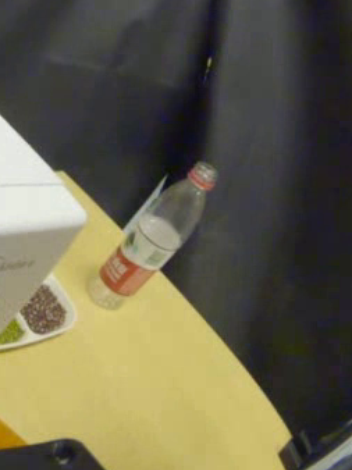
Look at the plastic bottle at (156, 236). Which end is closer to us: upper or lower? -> Upper
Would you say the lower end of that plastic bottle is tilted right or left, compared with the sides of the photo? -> Left
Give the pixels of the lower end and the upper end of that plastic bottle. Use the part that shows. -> (95, 303) and (208, 163)
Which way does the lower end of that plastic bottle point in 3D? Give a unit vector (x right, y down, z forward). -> [-0.58, 0.75, 0.31]
